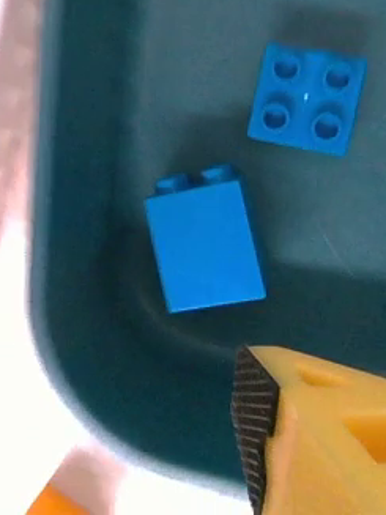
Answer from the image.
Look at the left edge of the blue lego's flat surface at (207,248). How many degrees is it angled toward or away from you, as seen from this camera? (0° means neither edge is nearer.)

Away from me by 6 deg.

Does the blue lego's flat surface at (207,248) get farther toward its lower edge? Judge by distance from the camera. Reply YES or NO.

YES

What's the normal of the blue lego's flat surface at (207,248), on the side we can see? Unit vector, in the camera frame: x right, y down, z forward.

(-0.13, 0.19, -0.97)

